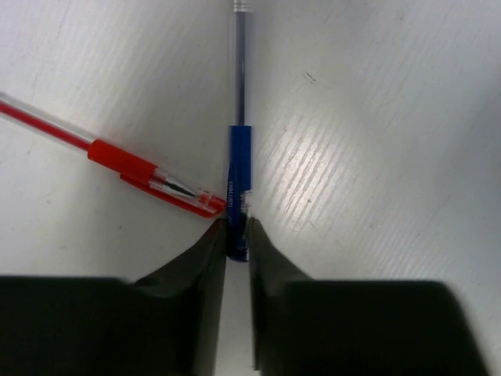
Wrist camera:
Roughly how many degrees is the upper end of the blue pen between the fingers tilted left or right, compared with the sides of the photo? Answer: 0°.
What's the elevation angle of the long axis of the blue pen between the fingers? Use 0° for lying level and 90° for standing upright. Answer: 6°.
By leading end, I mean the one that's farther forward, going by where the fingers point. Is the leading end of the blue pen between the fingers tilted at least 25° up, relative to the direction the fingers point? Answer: Yes.
